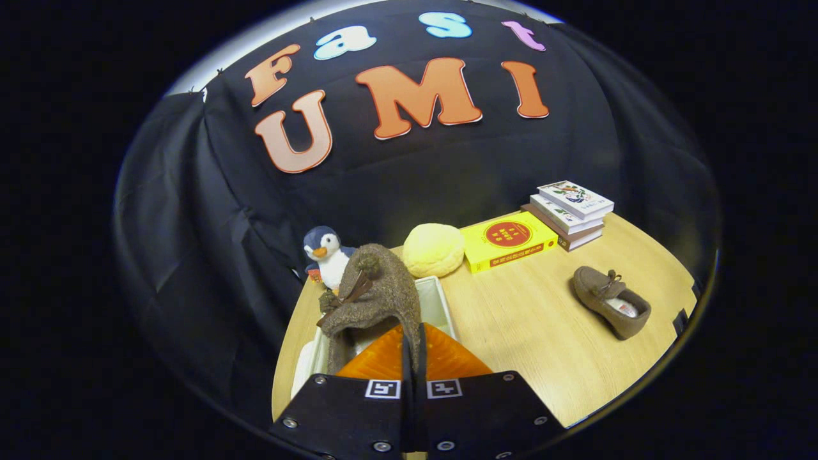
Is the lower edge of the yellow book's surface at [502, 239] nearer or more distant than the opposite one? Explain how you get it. Normal (right, down, forward): x=-0.28, y=-0.82, z=-0.50
Result: nearer
